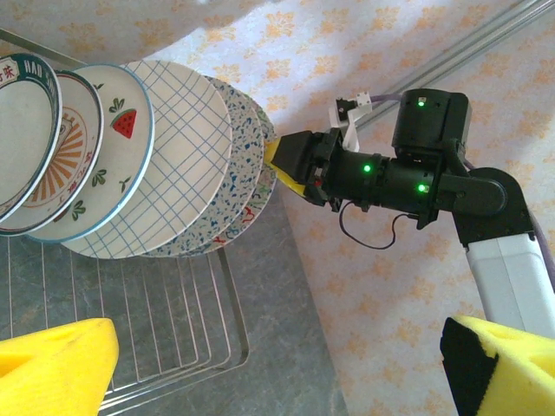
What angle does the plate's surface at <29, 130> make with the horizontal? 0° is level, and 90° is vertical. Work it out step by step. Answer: Normal (right, down, forward): x=-0.37, y=-0.23, z=-0.90
Up: x=0.74, y=-0.42, z=-0.52
Result: 73°.
